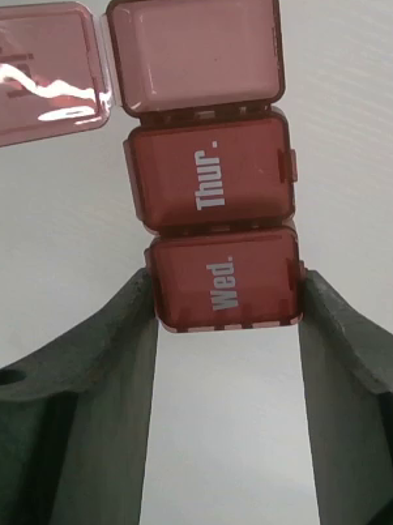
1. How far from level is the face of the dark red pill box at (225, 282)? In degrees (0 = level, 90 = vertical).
9 deg
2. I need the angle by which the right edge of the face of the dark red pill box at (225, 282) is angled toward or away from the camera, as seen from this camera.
5 deg toward
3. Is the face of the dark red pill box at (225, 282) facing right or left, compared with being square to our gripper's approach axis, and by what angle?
3 deg left
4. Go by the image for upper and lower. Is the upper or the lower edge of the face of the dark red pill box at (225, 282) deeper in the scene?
Lower
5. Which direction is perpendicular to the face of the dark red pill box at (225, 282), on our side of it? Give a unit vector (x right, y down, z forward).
x=-0.12, y=0.47, z=-0.87
